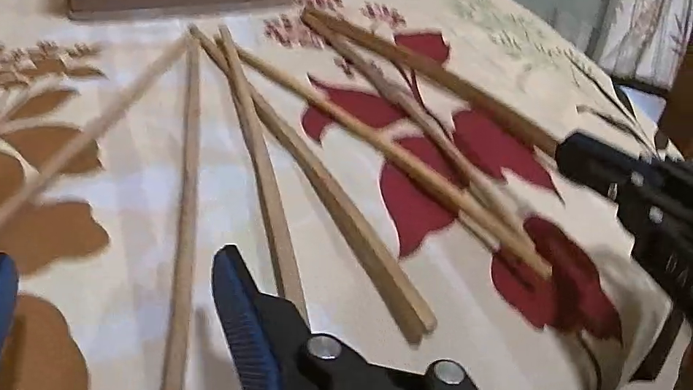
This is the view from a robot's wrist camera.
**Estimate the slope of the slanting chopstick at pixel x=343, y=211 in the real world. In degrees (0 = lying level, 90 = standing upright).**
1°.

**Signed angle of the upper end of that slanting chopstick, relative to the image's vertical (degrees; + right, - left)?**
-35

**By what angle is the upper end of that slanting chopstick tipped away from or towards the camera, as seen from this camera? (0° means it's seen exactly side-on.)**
32° away from the camera.

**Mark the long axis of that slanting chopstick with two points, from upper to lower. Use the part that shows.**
x=249, y=90 and x=425, y=337

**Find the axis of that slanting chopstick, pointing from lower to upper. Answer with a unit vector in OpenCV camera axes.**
(-0.54, -0.68, 0.50)

